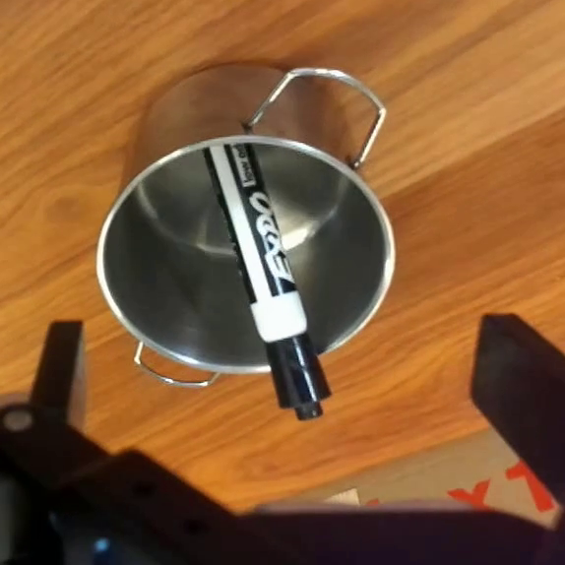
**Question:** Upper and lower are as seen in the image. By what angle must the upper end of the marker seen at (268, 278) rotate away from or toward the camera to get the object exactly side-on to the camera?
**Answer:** Turn it toward the camera by 1°.

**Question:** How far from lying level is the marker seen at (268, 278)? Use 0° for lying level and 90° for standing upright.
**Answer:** 37°.

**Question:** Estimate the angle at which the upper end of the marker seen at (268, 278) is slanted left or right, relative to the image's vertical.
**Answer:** Left by 17°.

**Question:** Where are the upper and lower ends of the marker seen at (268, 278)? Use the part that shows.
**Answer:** (226, 141) and (311, 419)

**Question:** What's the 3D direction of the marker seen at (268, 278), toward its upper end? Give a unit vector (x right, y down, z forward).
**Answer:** x=-0.29, y=-0.96, z=0.00

